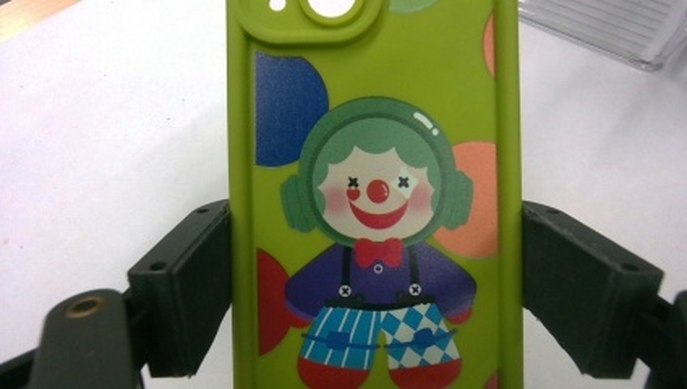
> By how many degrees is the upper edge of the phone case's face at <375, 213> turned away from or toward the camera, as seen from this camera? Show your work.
Normal (right, down, forward): (0.01, 0.01, -1.00)
Result: 3° toward
